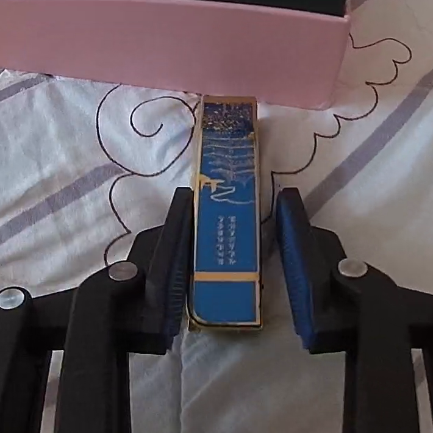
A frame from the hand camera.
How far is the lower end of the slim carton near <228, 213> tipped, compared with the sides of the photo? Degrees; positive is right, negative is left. 0
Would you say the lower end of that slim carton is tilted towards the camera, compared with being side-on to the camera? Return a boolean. True
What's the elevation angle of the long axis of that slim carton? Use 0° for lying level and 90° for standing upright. 2°
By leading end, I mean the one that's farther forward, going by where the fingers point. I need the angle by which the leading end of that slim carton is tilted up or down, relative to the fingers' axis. Up by 38°
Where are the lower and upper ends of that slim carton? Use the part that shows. <228, 329> and <227, 96>
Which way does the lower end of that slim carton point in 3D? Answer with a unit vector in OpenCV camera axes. x=-0.01, y=0.94, z=-0.34
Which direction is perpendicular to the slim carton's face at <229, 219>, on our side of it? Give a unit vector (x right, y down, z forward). x=-0.05, y=-0.34, z=-0.94
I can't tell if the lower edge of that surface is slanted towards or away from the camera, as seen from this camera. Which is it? Towards
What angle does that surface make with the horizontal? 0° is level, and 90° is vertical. 3°
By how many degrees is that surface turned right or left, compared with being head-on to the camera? Left by 1°
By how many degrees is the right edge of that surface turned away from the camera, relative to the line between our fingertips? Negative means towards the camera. -1
